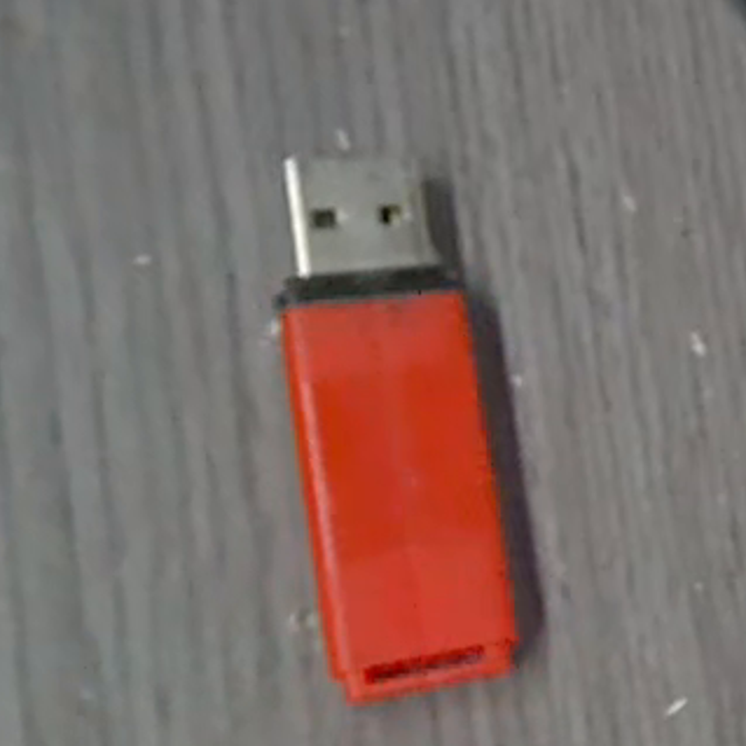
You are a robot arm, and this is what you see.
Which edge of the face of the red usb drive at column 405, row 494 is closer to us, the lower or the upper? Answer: Lower.
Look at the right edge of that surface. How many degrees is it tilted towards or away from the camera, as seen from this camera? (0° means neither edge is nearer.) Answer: 0 degrees.
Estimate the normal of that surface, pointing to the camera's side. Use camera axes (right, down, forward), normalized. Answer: x=-0.01, y=-0.24, z=-0.97
